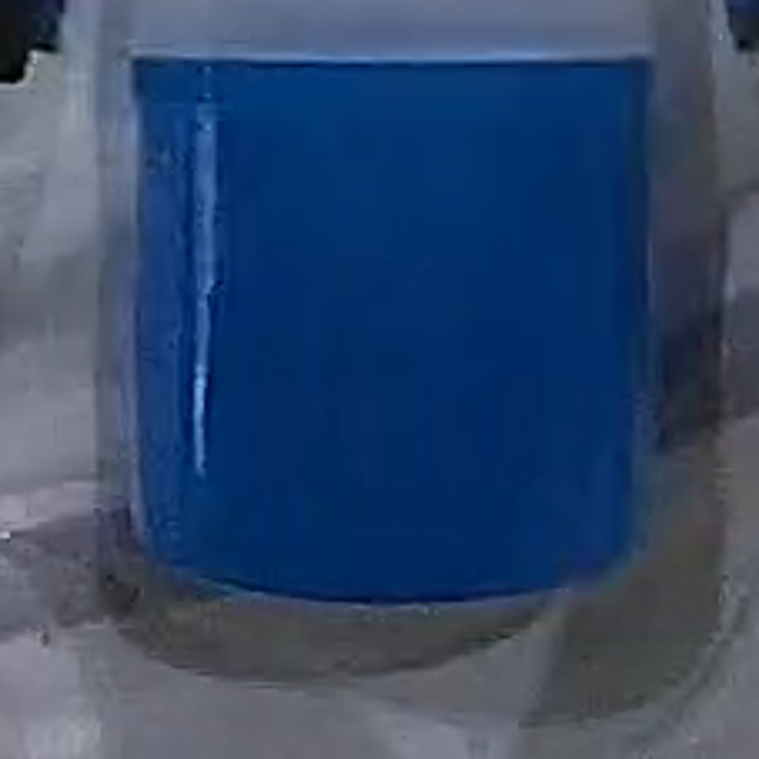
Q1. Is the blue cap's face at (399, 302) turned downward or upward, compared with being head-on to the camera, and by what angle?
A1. 1 deg down.

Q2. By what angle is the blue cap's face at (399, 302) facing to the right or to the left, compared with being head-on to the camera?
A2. 2 deg left.

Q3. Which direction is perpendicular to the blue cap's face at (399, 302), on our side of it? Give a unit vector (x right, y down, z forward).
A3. [-0.04, 0.06, -1.00]

